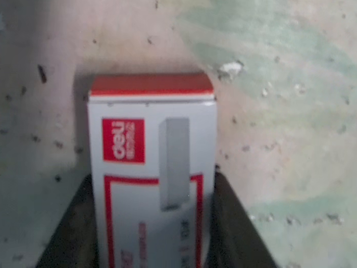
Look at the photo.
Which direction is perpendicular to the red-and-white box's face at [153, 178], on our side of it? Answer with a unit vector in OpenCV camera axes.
(0.09, 0.46, -0.88)

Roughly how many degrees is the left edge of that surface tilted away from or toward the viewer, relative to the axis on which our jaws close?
toward the viewer by 1 degree

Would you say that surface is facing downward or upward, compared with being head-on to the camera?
downward

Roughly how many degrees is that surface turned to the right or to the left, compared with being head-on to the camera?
to the right by 2 degrees

